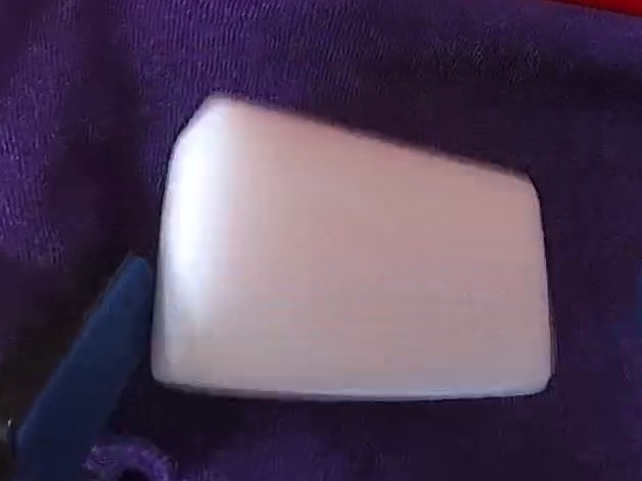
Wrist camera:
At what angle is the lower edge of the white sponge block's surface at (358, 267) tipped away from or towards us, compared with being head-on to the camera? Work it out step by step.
Normal (right, down, forward): [0.35, -0.08, -0.94]
Result: Towards us by 3°.
